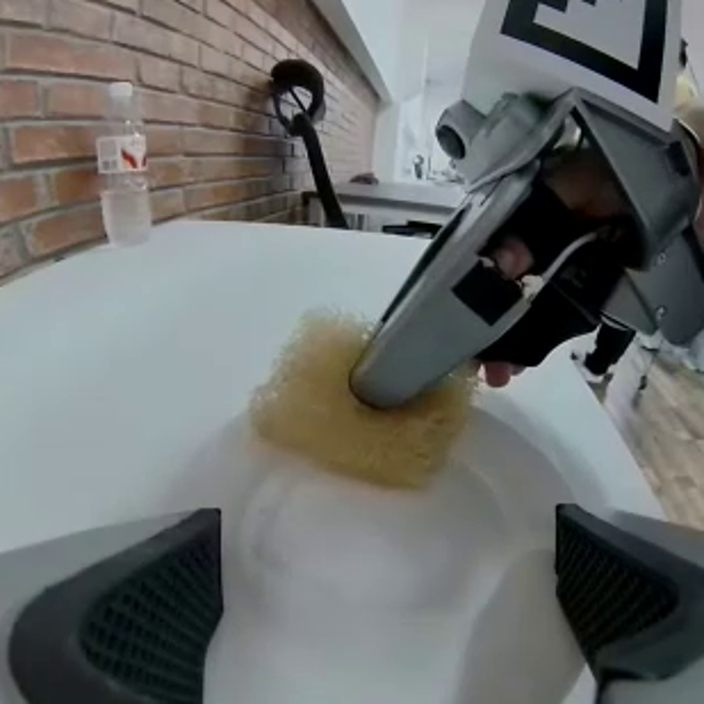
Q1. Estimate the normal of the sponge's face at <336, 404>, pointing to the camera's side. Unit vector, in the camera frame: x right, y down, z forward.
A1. x=0.03, y=-0.10, z=-0.99

